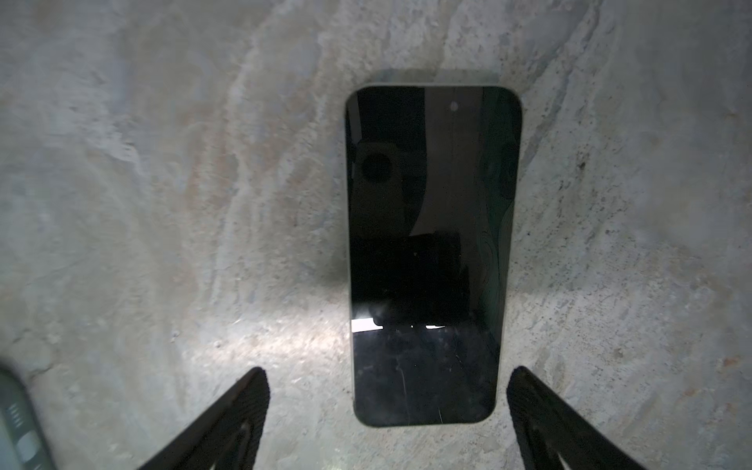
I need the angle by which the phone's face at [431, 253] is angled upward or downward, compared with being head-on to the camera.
17 deg down
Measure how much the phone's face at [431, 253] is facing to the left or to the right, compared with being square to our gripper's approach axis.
1 deg right
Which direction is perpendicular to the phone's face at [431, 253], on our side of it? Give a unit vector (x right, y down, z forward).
[-0.01, 0.23, -0.97]
